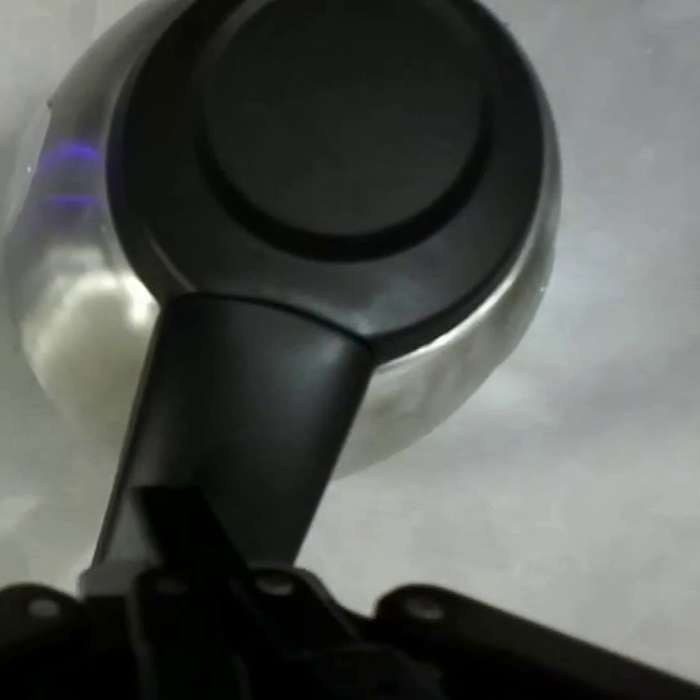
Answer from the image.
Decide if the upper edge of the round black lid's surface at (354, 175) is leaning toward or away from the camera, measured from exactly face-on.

Away.

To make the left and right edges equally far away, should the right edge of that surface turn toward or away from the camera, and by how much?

Turn it toward the camera by 16°.

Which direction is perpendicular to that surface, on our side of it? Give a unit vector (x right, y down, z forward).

(0.28, -0.15, -0.95)

